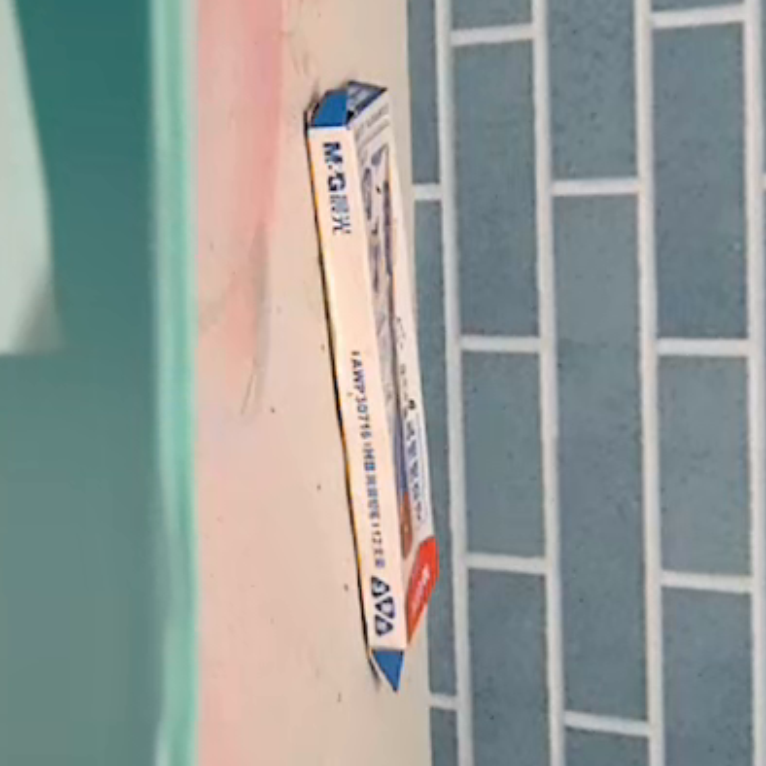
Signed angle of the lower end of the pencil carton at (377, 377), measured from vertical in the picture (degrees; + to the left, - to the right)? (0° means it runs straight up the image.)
-6

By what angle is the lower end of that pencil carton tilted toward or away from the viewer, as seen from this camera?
Away by 22°.

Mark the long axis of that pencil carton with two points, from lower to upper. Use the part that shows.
(409, 684) and (346, 82)

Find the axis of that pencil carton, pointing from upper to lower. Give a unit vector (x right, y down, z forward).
(0.09, 0.93, 0.37)

